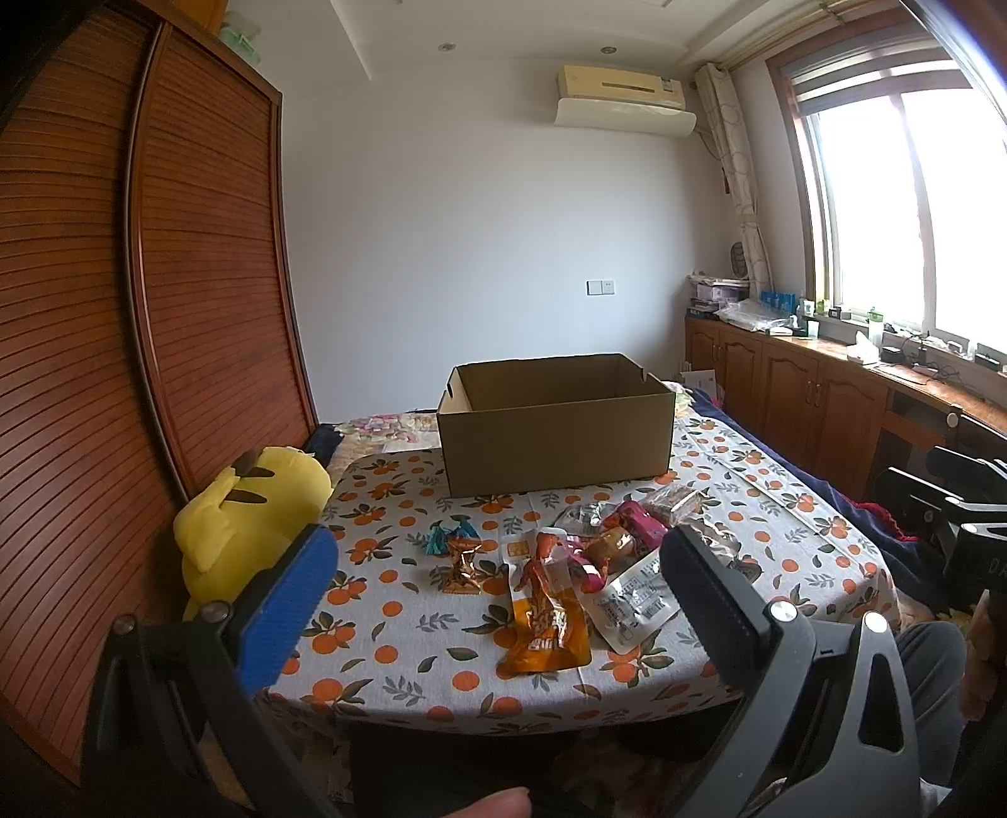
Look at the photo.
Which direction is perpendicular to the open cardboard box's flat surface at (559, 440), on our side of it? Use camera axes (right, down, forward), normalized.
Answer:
x=0.05, y=0.38, z=-0.92
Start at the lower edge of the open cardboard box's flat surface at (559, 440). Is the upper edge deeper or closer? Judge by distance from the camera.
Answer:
closer
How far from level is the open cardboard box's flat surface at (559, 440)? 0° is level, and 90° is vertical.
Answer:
87 degrees
